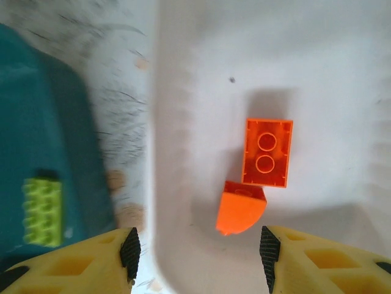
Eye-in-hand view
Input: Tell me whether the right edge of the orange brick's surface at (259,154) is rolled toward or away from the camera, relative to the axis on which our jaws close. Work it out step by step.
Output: Normal (right, down, forward): [-0.22, 0.11, -0.97]
Line between the fingertips: [1.00, -0.02, -0.01]
Result: Toward the camera
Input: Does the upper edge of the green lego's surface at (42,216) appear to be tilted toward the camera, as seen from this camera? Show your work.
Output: Normal (right, down, forward): [-0.16, 0.14, -0.98]
Result: Yes
